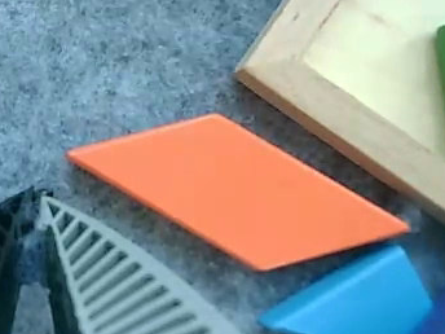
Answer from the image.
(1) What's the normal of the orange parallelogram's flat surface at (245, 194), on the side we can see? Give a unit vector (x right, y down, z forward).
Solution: (0.27, 0.00, -0.96)
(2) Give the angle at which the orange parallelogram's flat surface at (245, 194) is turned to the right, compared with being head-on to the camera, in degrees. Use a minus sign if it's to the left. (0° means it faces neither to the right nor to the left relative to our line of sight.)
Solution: 17
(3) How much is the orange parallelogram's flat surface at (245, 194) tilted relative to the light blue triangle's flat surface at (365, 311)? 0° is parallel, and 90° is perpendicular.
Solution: 5°.
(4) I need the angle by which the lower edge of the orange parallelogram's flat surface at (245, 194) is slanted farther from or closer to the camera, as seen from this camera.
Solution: 3° farther from the camera.
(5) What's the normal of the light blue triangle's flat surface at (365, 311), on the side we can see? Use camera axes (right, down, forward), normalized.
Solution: (0.29, -0.08, -0.95)
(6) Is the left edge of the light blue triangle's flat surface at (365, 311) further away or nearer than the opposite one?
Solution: Nearer.
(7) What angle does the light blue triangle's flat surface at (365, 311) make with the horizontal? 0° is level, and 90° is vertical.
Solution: 4°.
